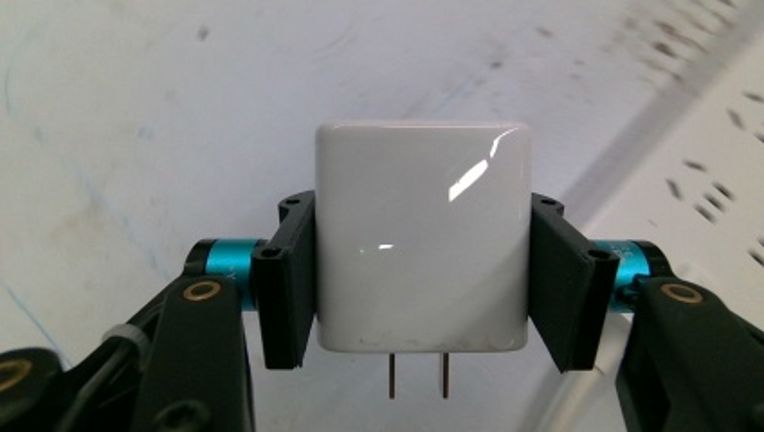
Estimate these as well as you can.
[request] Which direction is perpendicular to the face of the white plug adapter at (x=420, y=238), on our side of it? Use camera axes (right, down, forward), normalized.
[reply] x=0.03, y=0.06, z=-1.00
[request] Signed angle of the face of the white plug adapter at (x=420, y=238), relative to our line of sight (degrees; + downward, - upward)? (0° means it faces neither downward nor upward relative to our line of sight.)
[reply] 7
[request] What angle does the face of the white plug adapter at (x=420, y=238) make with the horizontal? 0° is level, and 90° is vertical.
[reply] 15 degrees.
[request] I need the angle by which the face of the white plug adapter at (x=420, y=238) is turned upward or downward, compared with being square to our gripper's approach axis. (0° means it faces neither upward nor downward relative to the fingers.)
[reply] 14 degrees up.
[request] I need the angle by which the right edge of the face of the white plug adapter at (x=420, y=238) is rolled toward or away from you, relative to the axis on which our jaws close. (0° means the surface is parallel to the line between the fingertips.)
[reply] 2 degrees away.
